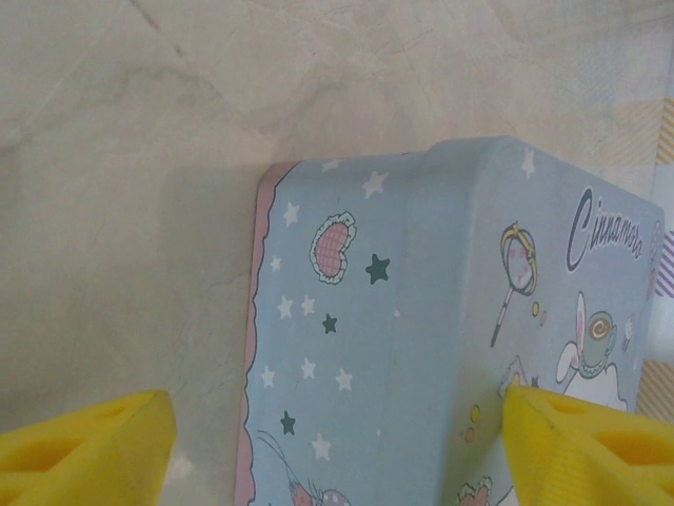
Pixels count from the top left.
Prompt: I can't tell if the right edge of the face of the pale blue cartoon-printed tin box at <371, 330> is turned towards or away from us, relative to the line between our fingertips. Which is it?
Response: Towards.

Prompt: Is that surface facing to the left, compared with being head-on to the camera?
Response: Yes.

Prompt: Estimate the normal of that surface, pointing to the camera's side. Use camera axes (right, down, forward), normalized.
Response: [-0.71, -0.04, -0.70]

